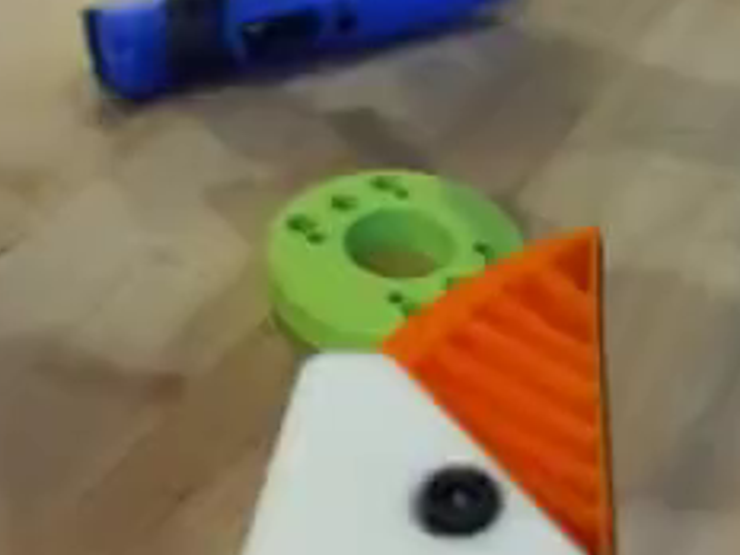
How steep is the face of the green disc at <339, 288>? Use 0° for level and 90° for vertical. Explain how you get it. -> Normal (right, down, forward): [0.02, -0.75, -0.66]
Up: [0.04, -0.75, -0.66]
Result: 1 deg
